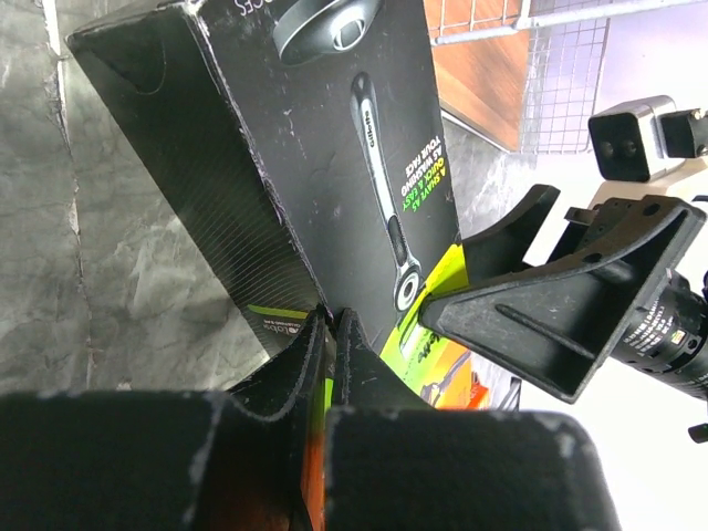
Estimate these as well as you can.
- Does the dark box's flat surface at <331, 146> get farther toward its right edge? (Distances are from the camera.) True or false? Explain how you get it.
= Normal (right, down, forward): (0.78, 0.23, -0.58)
Result: True
